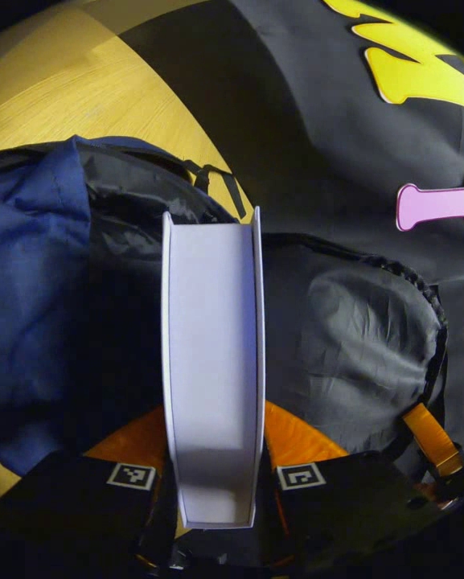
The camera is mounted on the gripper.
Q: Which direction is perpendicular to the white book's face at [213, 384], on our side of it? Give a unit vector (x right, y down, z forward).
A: x=0.05, y=-0.14, z=-0.99
